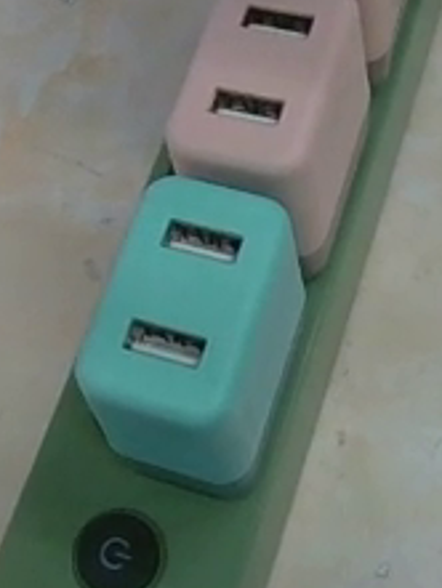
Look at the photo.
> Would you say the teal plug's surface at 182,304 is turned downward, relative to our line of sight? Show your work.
Normal (right, down, forward): x=-0.14, y=-0.38, z=-0.92
Result: no
